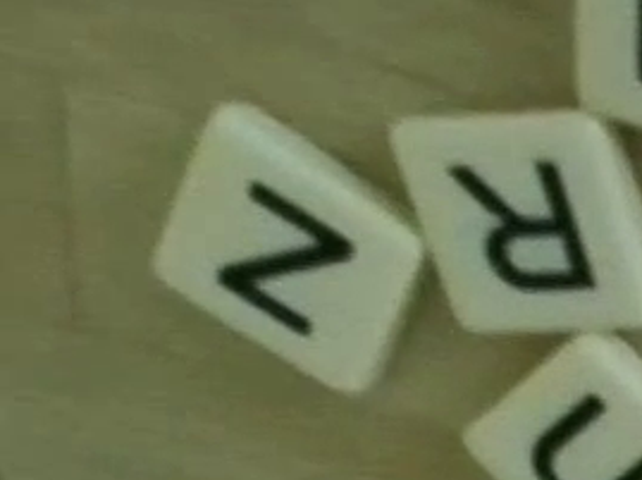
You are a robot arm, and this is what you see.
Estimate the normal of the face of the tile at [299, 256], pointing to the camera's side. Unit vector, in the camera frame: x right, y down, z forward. [-0.52, 0.28, -0.81]
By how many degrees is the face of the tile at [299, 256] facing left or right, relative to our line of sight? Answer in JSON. {"direction": "left", "degrees": 33}
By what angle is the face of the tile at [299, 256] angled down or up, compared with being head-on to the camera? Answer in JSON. {"direction": "down", "degrees": 20}
